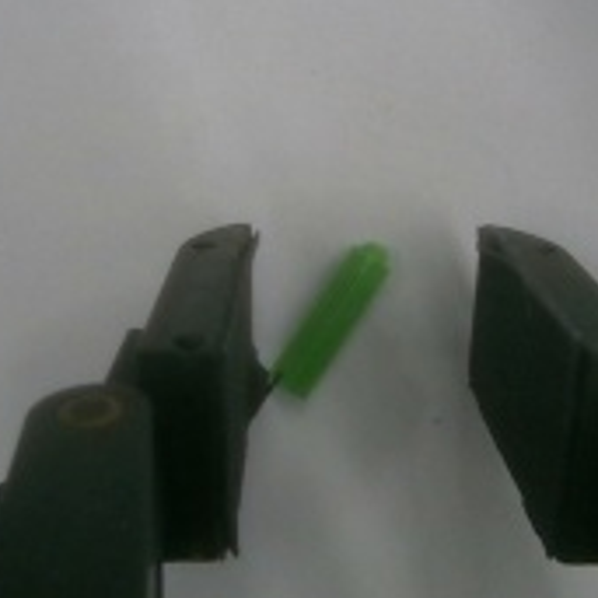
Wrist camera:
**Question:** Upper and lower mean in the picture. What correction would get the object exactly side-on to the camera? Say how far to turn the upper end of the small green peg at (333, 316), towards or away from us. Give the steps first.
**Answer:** Ends: upper (379, 244); lower (287, 389)
Axis, lower to upper (right, down, forward): [0.54, -0.84, 0.03]
Result: turn it towards us by 2 deg

